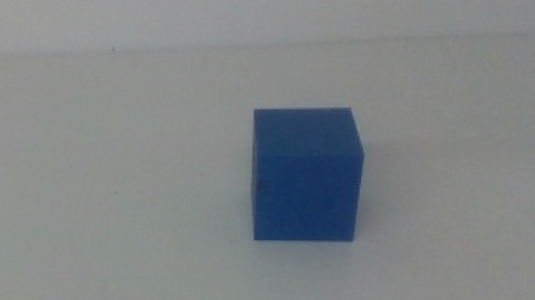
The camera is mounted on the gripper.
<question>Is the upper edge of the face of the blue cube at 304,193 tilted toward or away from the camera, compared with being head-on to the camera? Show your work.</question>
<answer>Normal (right, down, forward): [0.02, 0.53, -0.85]
Result: toward</answer>
